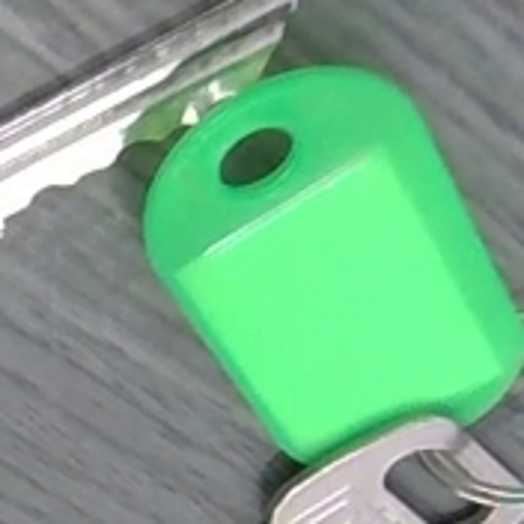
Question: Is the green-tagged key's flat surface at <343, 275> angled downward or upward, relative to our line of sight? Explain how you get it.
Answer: Normal (right, down, forward): (0.32, 0.51, -0.79)
Result: Down

